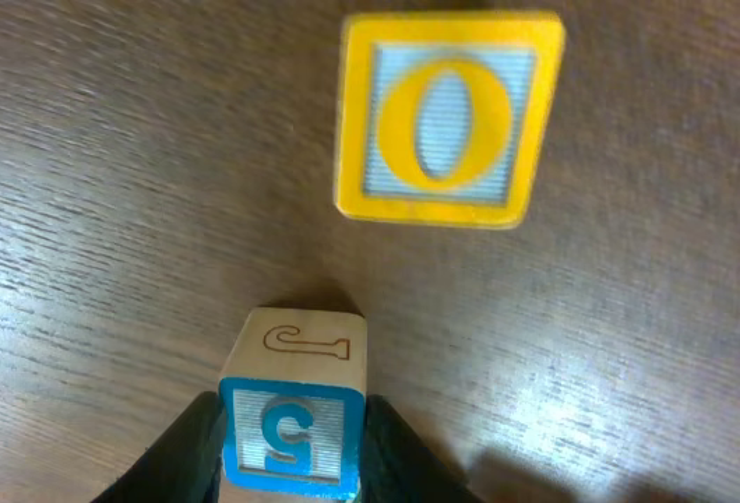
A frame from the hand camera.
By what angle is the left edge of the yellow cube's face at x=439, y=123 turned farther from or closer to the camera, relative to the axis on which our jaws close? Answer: Farther by 9°.
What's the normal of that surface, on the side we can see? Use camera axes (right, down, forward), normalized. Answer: x=-0.01, y=0.35, z=-0.94
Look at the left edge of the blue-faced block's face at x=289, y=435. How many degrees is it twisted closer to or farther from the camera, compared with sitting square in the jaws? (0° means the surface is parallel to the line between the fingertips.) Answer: Farther by 6°.
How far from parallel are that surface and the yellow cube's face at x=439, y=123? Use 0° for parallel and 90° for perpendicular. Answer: 7°.
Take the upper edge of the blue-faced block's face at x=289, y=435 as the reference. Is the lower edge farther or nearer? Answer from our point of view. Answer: Farther.
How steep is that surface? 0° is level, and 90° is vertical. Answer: 6°.
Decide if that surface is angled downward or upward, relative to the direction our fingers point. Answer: Up.
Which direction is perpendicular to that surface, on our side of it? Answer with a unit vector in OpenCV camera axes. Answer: x=0.05, y=0.25, z=-0.97
